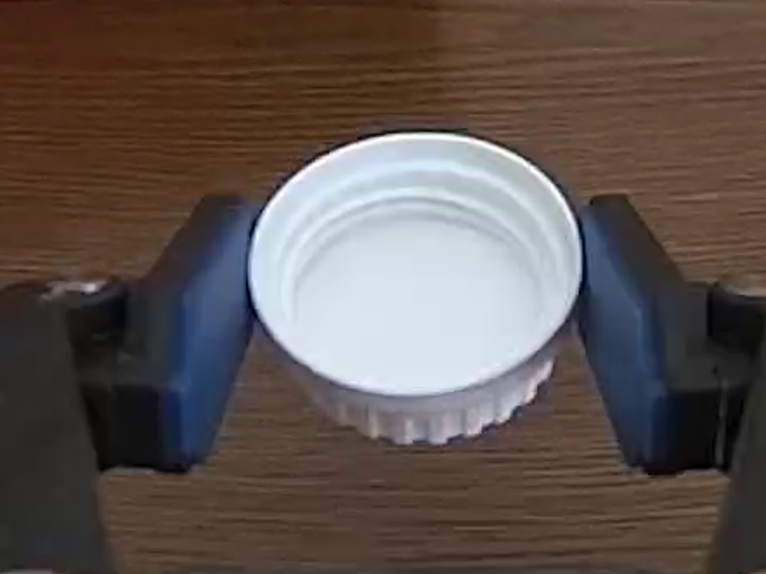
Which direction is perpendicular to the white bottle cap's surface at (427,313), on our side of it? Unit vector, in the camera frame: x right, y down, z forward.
(-0.10, -0.60, -0.79)
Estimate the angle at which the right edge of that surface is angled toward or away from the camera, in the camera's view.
Toward by 6°.
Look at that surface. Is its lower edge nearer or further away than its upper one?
Nearer.
